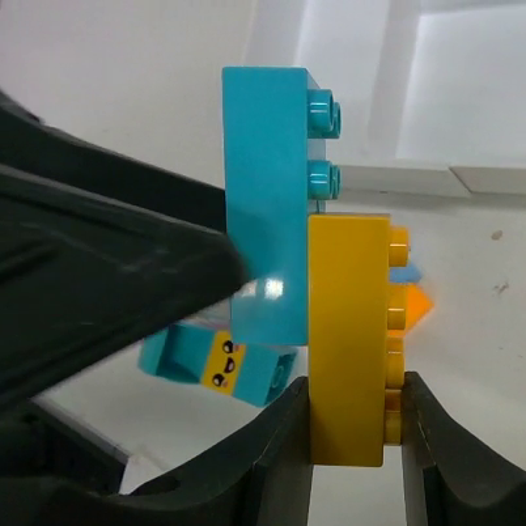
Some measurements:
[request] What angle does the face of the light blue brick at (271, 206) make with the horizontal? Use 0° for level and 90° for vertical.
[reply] 32 degrees
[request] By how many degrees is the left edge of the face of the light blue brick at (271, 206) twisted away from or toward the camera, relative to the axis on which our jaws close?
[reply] 1 degree toward
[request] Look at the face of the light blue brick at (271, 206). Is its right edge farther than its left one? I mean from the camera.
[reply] Nope
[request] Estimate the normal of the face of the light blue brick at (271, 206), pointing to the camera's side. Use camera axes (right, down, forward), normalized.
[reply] [-0.20, 0.13, -0.97]
